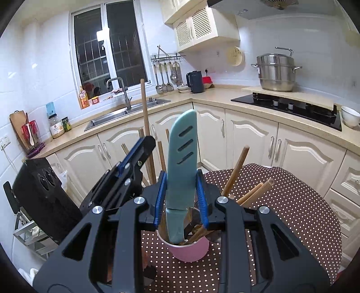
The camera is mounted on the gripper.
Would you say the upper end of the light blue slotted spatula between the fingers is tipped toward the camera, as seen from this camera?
Yes
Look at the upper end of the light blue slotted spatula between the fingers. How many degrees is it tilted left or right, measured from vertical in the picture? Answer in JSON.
{"direction": "right", "degrees": 5}
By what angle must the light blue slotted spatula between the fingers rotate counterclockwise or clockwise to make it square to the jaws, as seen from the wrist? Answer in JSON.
{"turn": "counterclockwise", "degrees": 4}
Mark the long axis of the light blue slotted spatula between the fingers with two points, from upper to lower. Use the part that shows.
(186, 108) and (174, 243)
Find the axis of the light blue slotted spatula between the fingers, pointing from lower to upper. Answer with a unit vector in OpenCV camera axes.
(0.07, -0.91, -0.40)
